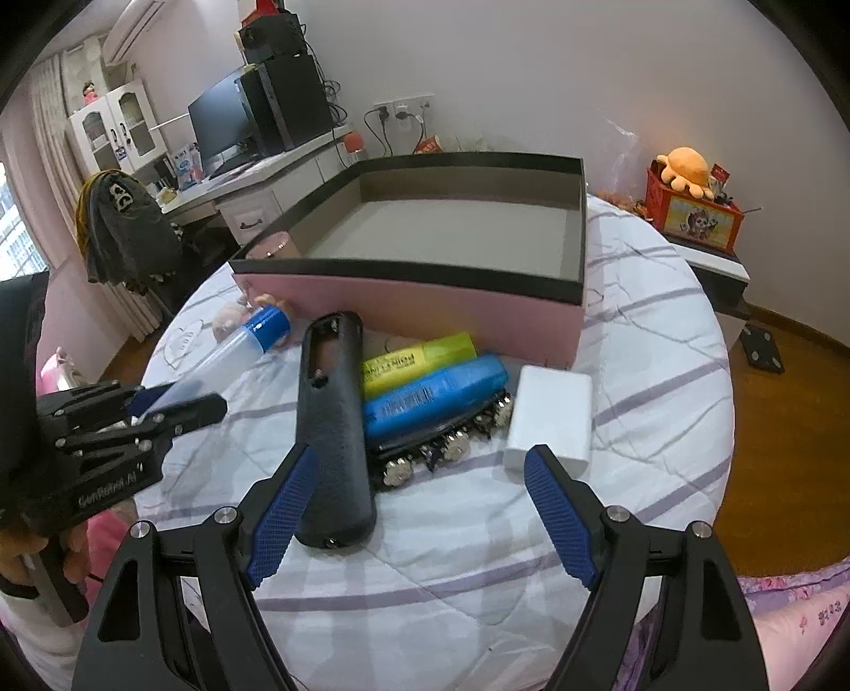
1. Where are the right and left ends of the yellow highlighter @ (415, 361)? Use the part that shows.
(472, 341) and (358, 382)
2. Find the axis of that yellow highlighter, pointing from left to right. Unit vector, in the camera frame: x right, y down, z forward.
(0.94, -0.34, -0.03)
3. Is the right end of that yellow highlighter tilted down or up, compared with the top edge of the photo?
Up
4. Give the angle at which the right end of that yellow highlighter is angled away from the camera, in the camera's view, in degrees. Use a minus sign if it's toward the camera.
-5
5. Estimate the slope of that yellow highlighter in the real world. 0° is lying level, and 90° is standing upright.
6°
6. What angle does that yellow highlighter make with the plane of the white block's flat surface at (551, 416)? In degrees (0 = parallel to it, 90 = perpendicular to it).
6°
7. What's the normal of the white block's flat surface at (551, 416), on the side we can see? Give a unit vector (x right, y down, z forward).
(-0.15, -0.68, -0.72)
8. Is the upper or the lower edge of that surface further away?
Upper
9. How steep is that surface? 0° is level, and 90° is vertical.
1°
